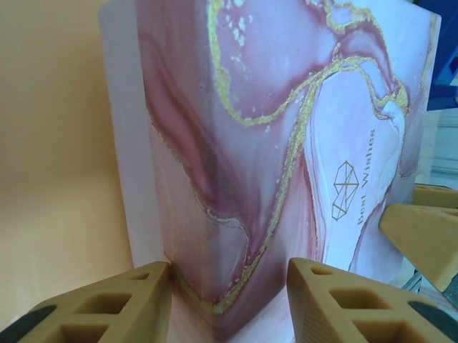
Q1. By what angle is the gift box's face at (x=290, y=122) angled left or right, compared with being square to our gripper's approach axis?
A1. Right by 39 deg

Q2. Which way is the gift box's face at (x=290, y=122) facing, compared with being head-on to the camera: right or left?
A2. Right

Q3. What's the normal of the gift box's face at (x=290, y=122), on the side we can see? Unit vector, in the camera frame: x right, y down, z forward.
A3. (0.62, 0.17, -0.76)

